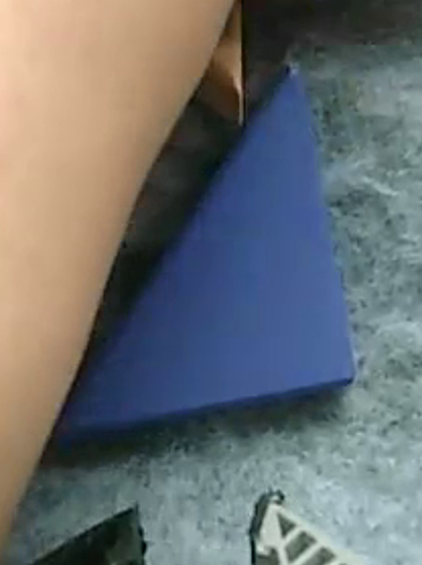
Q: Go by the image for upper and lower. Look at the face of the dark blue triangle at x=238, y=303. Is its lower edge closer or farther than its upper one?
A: Closer.
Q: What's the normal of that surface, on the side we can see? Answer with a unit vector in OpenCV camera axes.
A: [-0.02, -0.31, -0.95]
